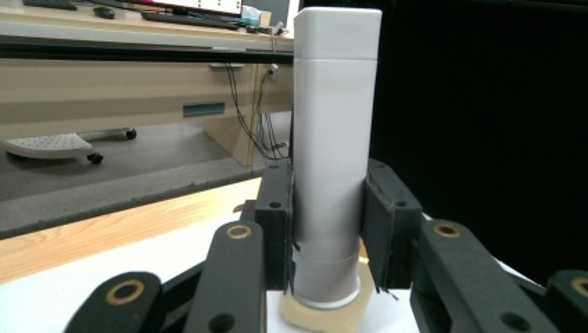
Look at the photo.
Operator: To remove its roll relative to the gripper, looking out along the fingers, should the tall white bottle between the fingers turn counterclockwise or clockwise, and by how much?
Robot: Turn it counterclockwise by 3°
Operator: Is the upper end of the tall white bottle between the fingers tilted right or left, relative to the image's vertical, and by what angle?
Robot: Right by 5°
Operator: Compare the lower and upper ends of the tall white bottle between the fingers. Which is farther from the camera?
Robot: The lower end
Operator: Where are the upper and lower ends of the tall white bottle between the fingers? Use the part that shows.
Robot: (345,8) and (319,308)
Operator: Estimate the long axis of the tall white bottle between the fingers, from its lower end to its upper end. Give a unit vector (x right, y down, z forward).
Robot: (0.05, -0.96, -0.29)
